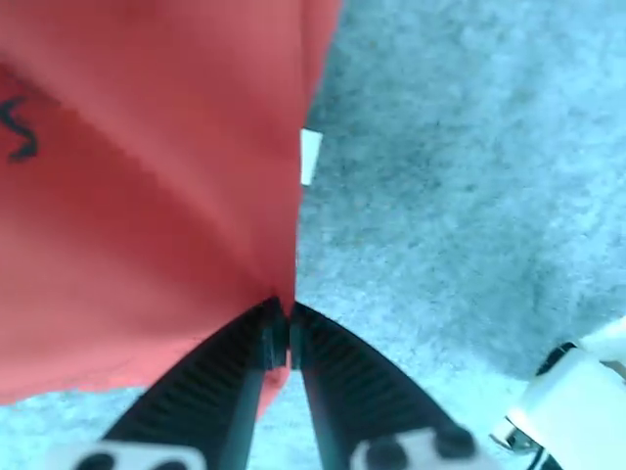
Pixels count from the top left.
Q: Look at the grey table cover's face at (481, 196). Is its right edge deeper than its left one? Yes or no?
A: Yes
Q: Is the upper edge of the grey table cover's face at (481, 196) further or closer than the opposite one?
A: Closer
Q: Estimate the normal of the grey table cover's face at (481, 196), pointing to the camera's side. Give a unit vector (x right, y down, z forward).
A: [0.30, 0.51, -0.80]
